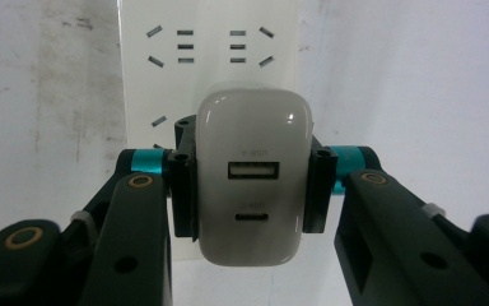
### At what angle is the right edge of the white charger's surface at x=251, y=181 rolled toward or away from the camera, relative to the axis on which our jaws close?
1° toward

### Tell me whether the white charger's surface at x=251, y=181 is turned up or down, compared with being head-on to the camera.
down

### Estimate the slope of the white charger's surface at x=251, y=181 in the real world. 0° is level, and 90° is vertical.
8°

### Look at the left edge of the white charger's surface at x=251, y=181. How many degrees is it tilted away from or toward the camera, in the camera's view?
6° toward

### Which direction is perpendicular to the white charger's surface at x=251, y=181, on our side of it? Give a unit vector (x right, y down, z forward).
x=0.08, y=0.25, z=-0.97

